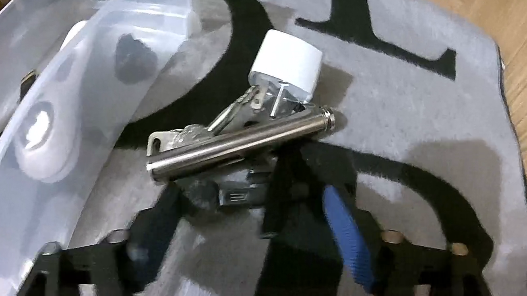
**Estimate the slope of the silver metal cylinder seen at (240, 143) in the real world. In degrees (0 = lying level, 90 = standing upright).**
0°

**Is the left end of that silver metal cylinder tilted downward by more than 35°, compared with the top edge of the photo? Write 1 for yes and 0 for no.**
0

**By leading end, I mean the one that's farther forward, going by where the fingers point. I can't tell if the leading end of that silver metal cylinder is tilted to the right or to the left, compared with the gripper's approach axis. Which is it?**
to the right

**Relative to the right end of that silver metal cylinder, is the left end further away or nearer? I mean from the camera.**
nearer

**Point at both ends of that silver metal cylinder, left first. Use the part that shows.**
(147, 171) and (333, 114)

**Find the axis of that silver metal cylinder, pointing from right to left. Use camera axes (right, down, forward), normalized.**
x=-0.93, y=0.30, z=-0.20

